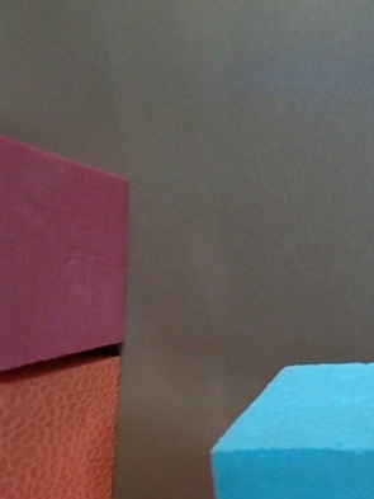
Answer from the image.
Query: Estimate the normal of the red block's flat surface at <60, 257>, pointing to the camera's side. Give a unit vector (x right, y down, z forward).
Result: [0.92, 0.03, -0.38]
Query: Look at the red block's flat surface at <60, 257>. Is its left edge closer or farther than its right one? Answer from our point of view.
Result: closer
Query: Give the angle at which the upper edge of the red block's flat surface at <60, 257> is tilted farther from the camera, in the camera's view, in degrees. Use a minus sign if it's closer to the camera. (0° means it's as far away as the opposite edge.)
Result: -3
